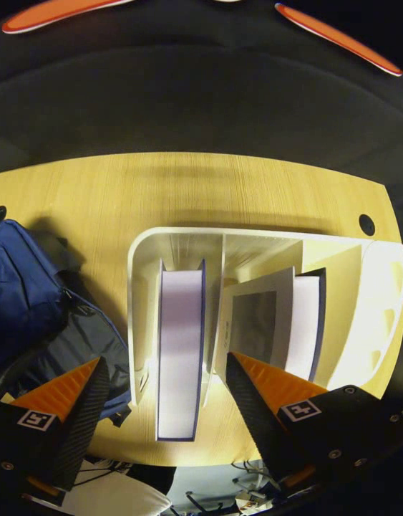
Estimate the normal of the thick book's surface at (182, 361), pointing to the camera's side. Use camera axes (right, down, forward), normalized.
[0.11, -0.18, -0.98]
